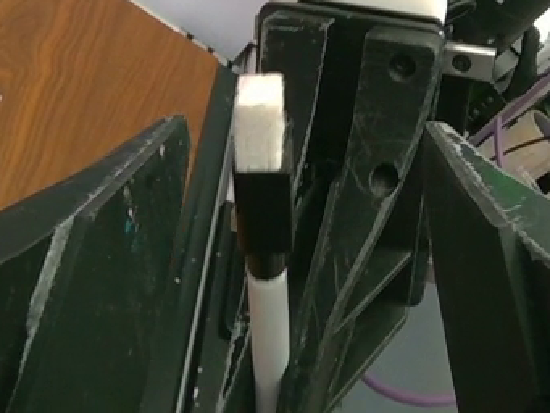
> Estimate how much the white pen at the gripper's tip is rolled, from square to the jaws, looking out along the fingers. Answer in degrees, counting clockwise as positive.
0
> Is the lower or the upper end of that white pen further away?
The lower end.
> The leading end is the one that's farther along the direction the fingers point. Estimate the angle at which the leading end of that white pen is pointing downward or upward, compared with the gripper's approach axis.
70° upward.
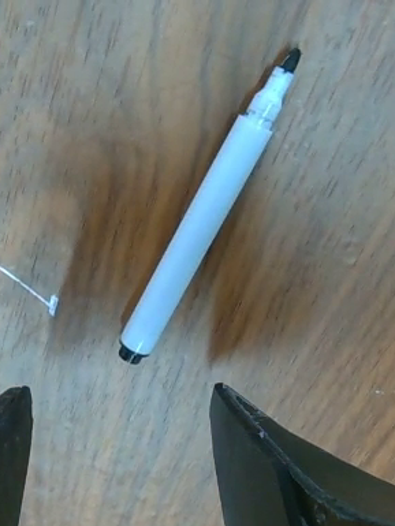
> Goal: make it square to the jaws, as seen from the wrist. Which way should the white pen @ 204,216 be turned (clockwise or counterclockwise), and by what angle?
Turn it 28° counterclockwise.
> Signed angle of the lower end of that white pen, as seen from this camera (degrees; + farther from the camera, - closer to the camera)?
7
